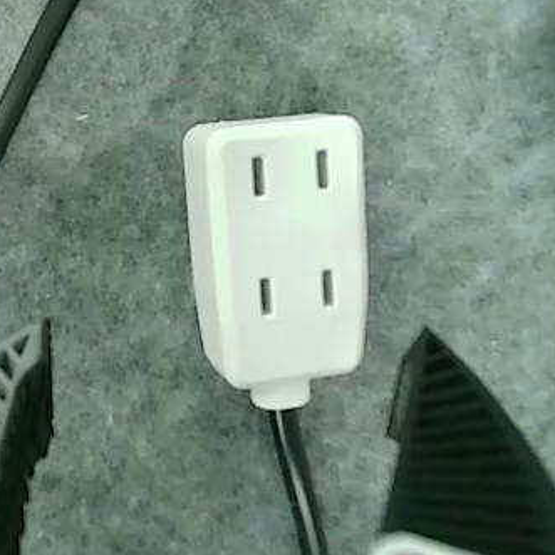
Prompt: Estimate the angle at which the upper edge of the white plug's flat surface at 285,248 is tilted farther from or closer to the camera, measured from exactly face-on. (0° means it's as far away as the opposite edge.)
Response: Closer by 10°.

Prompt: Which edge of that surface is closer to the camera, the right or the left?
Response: Left.

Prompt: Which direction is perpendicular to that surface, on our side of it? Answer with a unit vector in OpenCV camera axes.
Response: [0.33, 0.19, -0.92]

